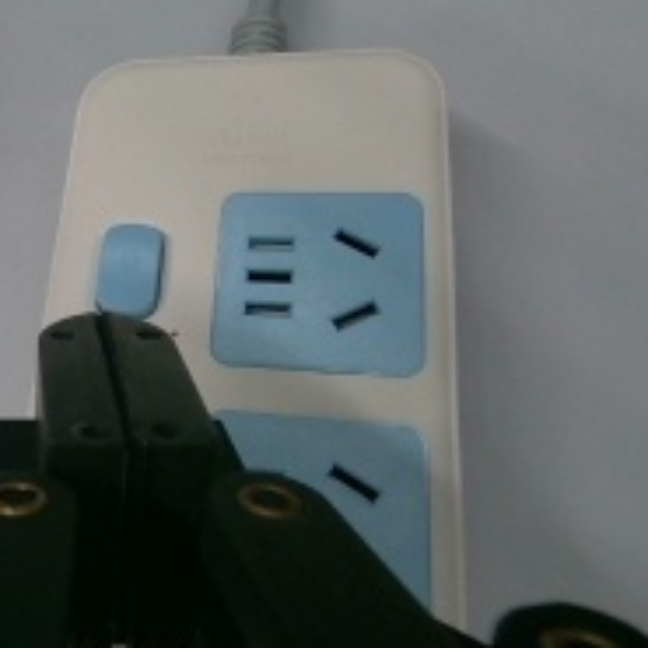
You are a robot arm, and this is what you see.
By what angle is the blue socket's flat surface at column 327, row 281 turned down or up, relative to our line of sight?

25° up

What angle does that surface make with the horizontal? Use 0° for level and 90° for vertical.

1°

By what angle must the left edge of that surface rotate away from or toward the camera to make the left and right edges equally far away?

turn it 5° away from the camera

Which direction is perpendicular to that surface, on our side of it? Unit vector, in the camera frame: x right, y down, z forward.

[0.09, -0.37, -0.92]

